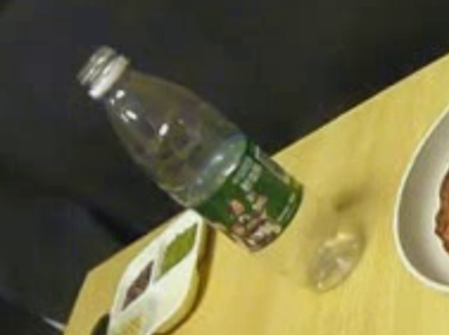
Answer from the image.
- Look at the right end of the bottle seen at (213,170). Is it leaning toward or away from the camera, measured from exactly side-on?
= Away
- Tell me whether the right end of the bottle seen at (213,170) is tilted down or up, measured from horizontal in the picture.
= Down
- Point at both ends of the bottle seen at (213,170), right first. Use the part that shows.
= (351,271) and (85,61)
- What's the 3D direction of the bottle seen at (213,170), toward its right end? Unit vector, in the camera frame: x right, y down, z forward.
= x=0.75, y=0.62, z=0.21
